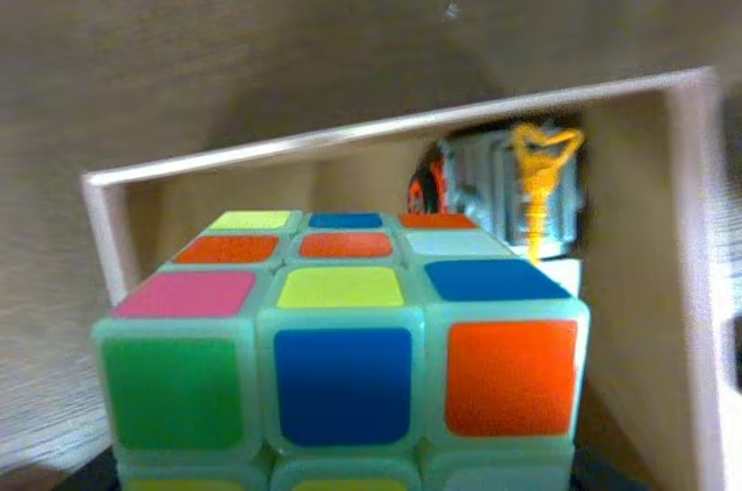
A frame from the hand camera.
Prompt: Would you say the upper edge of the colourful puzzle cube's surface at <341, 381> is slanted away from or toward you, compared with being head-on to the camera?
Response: Toward

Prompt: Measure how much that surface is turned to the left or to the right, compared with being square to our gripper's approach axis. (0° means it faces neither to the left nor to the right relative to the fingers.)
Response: Right by 2°

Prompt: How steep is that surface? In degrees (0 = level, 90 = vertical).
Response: 11°

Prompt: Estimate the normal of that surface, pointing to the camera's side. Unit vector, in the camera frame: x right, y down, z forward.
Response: x=0.07, y=0.28, z=-0.96

